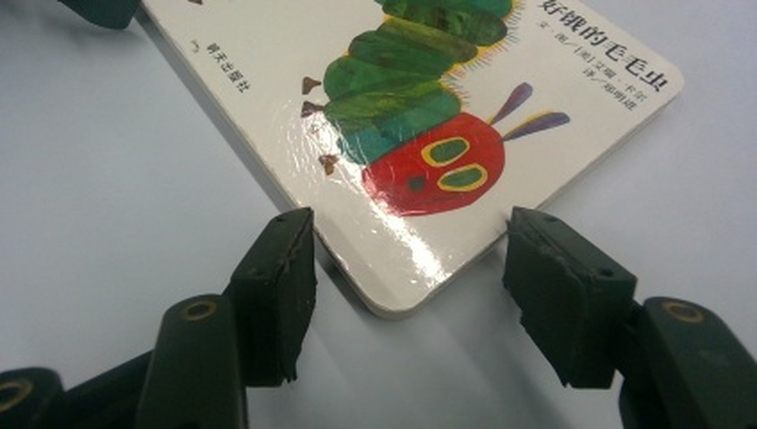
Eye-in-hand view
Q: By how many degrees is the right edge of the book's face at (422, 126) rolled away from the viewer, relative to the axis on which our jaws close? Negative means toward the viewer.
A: -1
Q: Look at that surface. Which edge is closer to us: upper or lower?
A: the lower edge
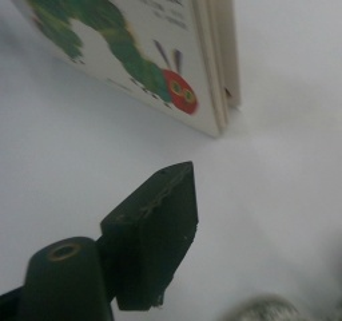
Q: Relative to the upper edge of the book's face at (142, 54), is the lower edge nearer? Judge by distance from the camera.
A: no
